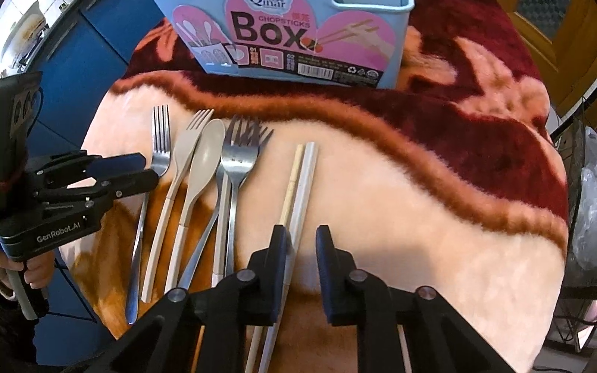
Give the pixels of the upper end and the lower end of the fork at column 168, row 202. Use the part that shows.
column 204, row 105 and column 147, row 303
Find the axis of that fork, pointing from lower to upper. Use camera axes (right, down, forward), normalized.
(0.24, -0.95, 0.21)
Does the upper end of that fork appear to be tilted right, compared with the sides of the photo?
Yes
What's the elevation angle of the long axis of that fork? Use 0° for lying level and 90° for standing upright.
1 degree
